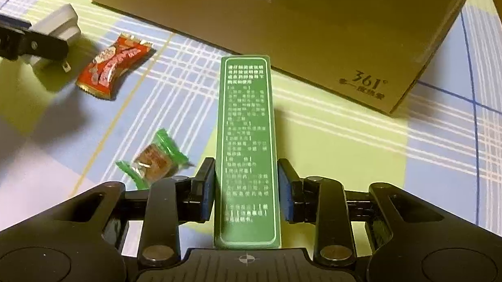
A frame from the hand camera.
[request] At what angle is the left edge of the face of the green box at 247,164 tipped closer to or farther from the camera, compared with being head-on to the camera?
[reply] 1° farther from the camera.
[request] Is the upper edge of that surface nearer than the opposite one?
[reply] No.
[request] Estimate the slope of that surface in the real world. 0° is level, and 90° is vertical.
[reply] 3°.
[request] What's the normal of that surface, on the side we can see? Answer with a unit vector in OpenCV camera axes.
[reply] (-0.01, -0.44, -0.90)
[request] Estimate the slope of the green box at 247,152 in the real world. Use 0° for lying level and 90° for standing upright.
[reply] 2°.
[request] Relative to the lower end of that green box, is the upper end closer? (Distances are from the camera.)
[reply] No.
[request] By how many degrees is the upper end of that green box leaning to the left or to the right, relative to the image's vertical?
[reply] 0°.
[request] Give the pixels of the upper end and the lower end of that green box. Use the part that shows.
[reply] 247,55 and 247,249
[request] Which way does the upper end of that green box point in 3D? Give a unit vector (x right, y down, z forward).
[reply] (0.00, -0.90, 0.44)
